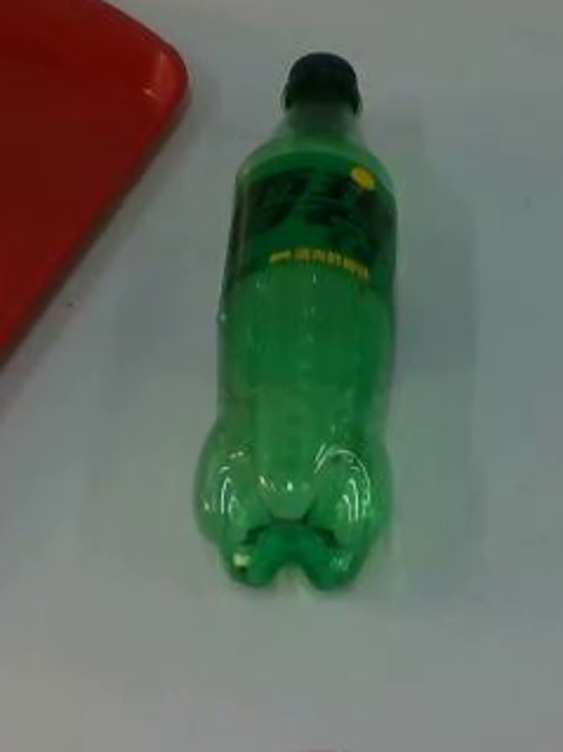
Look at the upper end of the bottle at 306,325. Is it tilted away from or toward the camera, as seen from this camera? away from the camera
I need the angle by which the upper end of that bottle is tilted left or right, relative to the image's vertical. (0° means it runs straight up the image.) right by 4 degrees
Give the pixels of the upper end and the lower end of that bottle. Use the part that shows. 326,54 and 286,585
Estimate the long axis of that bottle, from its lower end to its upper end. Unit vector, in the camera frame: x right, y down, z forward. [0.07, -0.80, 0.60]
